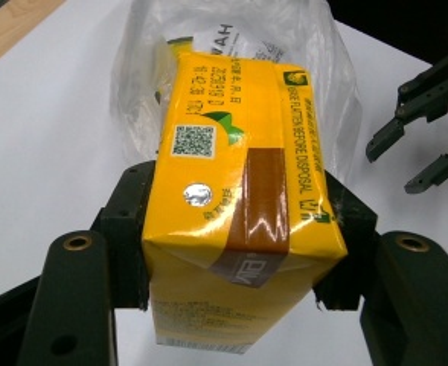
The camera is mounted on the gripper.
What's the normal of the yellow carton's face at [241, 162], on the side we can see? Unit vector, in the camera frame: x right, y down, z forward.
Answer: [0.15, -0.52, -0.84]
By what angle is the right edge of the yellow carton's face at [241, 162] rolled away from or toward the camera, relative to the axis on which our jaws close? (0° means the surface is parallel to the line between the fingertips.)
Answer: away by 3°
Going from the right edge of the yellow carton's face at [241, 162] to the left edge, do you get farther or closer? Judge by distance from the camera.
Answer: closer
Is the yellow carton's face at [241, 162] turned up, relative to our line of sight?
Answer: yes
